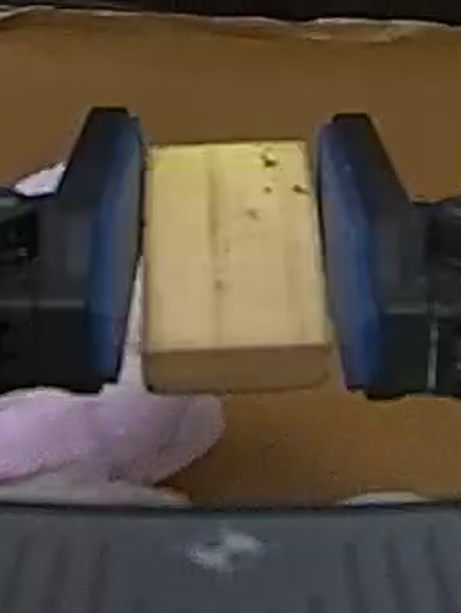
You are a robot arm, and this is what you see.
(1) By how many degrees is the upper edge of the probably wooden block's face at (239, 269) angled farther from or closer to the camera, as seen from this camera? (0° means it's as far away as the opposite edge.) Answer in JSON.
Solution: {"direction": "farther", "degrees": 36}
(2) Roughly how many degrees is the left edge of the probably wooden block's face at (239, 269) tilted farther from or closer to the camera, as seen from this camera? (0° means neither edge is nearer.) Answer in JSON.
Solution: {"direction": "farther", "degrees": 2}
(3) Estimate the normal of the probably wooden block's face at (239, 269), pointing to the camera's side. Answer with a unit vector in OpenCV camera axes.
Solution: [-0.03, -0.57, -0.82]
